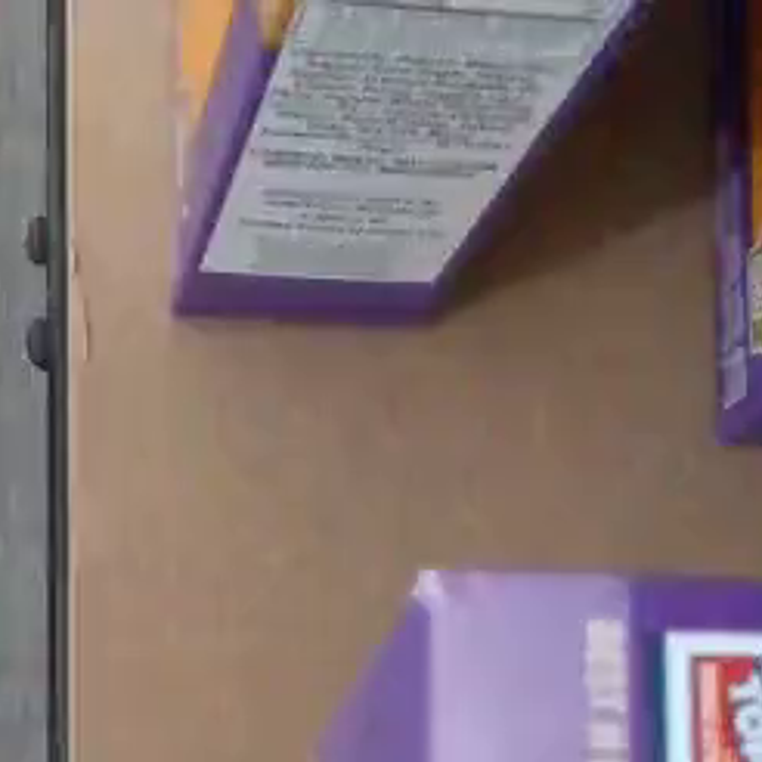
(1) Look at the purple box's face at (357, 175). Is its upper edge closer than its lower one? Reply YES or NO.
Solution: YES
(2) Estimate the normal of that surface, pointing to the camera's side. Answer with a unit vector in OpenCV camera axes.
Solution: x=0.02, y=0.95, z=-0.31
